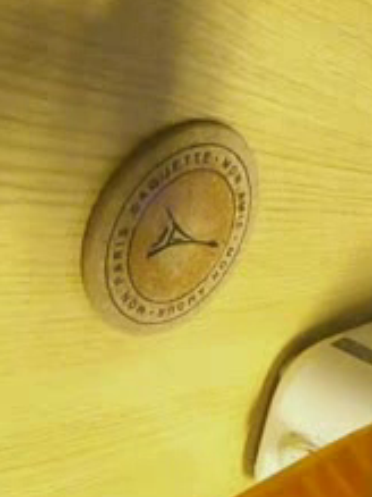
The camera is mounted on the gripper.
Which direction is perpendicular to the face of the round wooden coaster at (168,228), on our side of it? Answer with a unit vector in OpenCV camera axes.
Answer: [0.73, 0.33, -0.60]
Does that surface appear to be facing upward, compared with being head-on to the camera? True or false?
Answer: false
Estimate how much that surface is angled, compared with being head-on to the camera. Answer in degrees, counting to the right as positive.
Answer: 49
